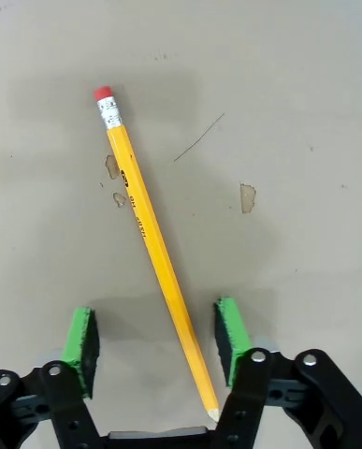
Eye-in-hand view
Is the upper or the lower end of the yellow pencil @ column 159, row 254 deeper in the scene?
lower
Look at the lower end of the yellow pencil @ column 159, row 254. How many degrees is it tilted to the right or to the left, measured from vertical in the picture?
19° right
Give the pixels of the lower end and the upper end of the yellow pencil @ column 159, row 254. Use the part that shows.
column 216, row 420 and column 100, row 88
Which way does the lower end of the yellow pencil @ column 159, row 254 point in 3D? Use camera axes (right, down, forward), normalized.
[0.30, 0.92, 0.24]
